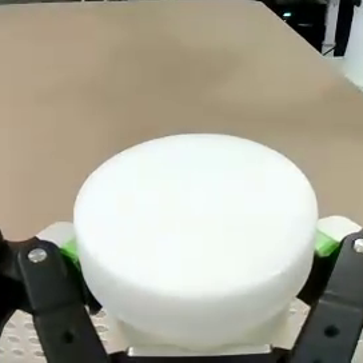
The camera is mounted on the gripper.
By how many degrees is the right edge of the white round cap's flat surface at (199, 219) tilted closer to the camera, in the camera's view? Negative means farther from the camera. 2
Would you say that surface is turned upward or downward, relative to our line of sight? up
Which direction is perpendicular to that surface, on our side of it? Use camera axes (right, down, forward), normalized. (-0.05, -0.73, -0.69)
